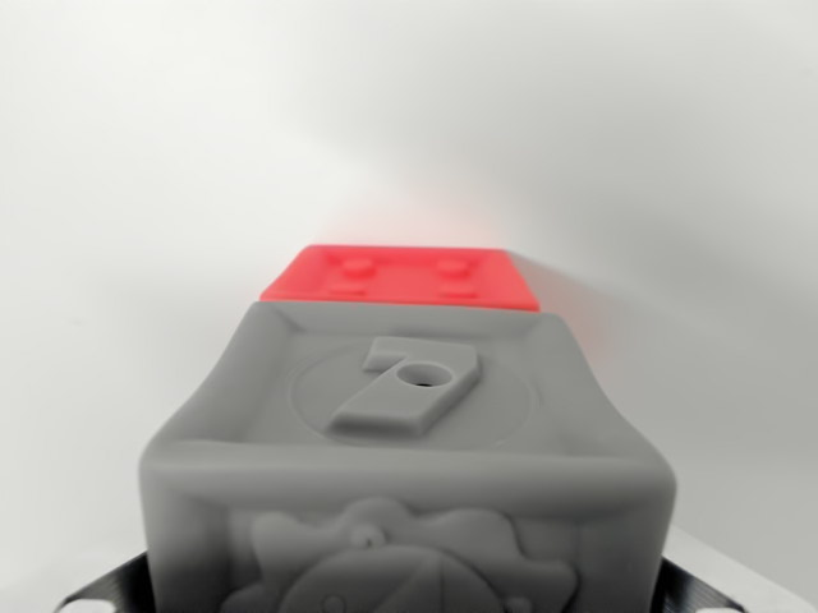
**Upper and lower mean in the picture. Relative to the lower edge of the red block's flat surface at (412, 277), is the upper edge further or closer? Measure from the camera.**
further

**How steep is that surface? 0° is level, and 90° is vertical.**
88 degrees

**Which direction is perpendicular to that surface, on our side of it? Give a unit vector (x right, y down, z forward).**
x=0.02, y=-0.95, z=-0.31

